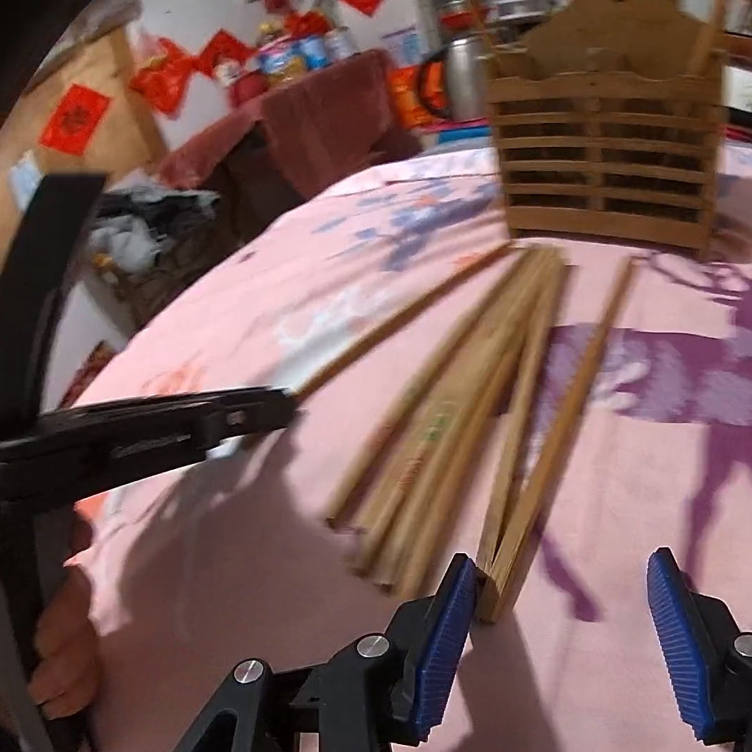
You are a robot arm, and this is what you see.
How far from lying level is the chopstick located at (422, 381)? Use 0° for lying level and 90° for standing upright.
1°
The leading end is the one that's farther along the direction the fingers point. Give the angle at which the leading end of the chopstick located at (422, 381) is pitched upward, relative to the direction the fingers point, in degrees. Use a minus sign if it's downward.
38
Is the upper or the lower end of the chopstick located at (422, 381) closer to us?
Lower
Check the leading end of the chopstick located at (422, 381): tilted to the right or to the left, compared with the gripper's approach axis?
Right
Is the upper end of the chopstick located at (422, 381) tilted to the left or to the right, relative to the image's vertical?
Right
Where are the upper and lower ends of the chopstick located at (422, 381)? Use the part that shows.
(533, 249) and (325, 523)
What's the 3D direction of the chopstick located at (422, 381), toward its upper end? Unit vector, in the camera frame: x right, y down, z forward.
(0.56, -0.66, 0.51)
